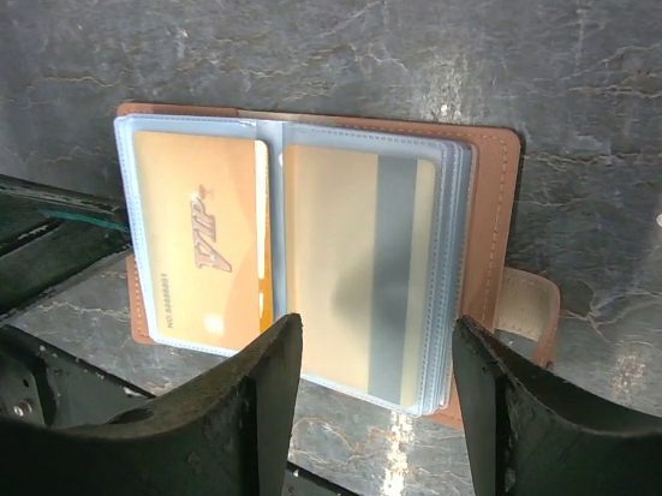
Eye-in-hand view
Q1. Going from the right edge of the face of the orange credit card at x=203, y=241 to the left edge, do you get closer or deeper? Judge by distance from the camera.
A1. deeper

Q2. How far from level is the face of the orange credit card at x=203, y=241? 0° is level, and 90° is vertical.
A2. 10 deg

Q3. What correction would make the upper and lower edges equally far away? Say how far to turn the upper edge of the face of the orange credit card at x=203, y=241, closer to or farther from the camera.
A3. turn it farther from the camera by 19 deg

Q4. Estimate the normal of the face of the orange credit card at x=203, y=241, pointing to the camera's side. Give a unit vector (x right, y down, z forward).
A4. x=-0.35, y=0.28, z=-0.89

